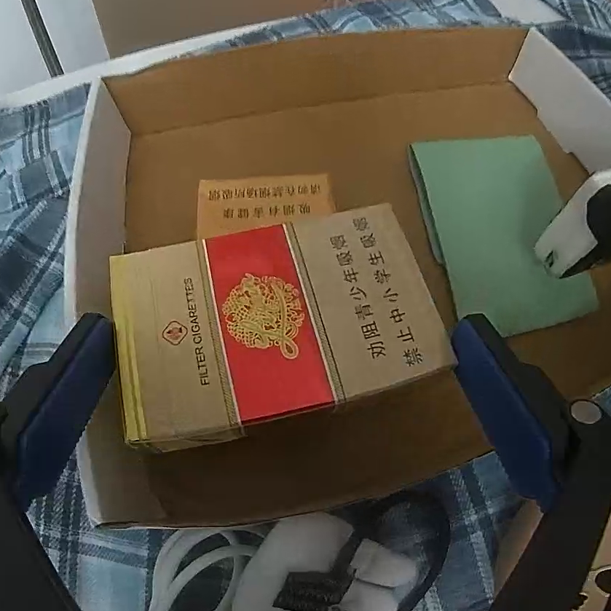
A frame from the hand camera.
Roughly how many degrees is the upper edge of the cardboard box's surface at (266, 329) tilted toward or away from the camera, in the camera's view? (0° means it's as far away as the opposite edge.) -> Away by 22°.
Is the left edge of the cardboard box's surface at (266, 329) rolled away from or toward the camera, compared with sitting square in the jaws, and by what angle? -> 0°.
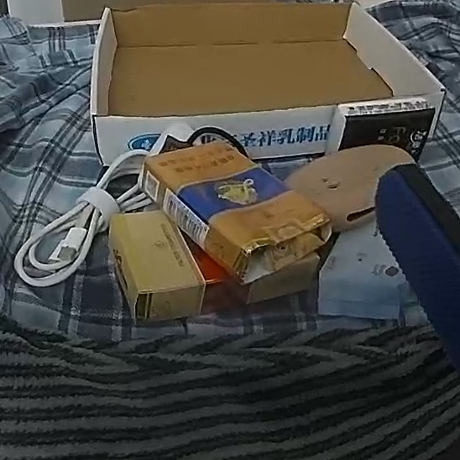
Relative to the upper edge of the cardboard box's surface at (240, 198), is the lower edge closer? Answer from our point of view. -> Yes.
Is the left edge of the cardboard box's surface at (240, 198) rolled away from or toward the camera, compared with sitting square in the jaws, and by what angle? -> Toward by 6°.
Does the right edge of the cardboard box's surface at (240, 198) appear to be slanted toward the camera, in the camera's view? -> No.
